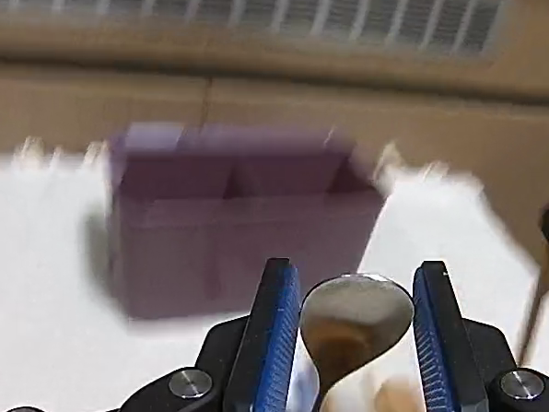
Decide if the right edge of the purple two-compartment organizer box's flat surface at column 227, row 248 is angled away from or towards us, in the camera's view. Away
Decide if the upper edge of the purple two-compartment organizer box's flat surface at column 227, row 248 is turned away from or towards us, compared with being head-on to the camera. Towards
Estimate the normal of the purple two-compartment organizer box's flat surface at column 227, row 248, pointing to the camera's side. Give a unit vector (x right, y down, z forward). [0.30, 0.61, -0.73]
